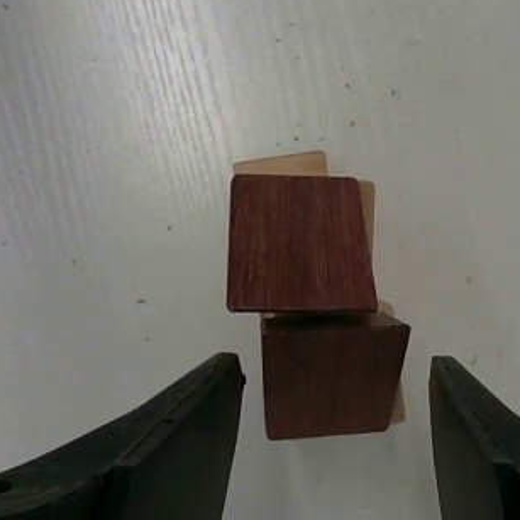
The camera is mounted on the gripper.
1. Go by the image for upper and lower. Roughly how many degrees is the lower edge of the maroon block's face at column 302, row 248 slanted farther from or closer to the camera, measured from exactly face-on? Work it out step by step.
Normal (right, down, forward): [0.04, -0.43, -0.90]
Result: 27 degrees closer to the camera
